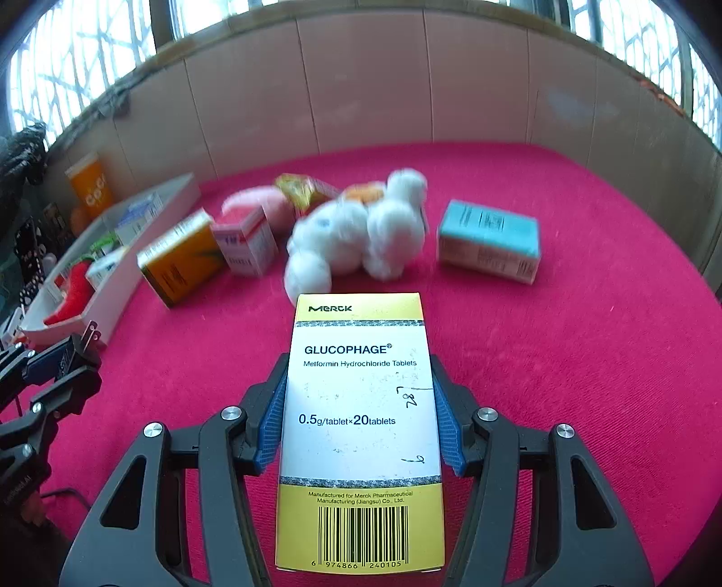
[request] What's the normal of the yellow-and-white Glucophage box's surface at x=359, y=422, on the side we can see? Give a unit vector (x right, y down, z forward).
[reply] x=-0.01, y=-0.65, z=-0.76
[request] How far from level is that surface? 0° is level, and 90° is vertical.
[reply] 7 degrees
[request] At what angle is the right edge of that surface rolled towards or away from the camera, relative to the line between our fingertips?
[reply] Towards by 2 degrees
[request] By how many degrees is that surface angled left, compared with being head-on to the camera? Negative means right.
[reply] 1
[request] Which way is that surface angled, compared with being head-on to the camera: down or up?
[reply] Up
